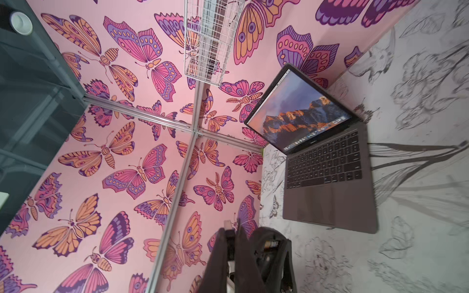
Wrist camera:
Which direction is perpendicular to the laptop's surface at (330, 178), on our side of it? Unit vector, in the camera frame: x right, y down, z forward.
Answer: x=-0.95, y=-0.24, z=-0.19
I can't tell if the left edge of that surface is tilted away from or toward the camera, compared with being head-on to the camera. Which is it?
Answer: away from the camera
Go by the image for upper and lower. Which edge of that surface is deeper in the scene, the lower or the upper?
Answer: the upper edge
